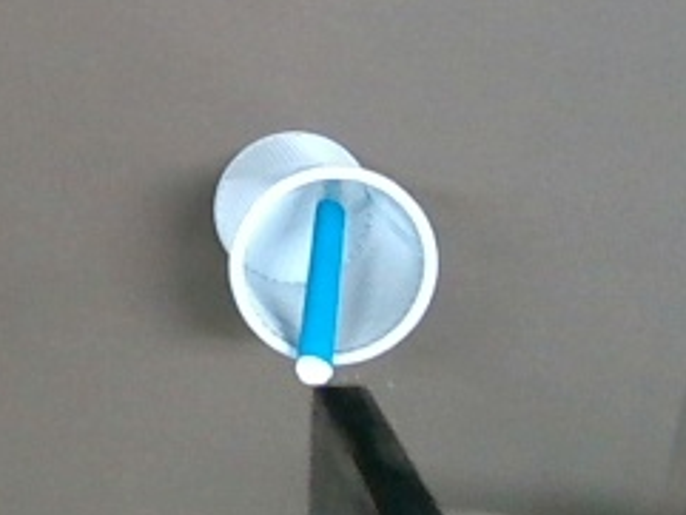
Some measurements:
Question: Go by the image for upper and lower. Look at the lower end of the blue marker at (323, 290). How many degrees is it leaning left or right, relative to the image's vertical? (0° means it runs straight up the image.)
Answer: Left by 6 degrees.

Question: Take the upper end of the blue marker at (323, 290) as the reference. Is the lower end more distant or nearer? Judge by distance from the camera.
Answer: Nearer.

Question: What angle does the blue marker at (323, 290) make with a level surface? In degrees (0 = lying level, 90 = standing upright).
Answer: 55 degrees.

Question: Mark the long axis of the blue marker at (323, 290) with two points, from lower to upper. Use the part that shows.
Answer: (312, 385) and (333, 198)

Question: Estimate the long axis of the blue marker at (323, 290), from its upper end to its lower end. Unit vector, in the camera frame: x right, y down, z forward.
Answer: x=-0.09, y=0.74, z=-0.67

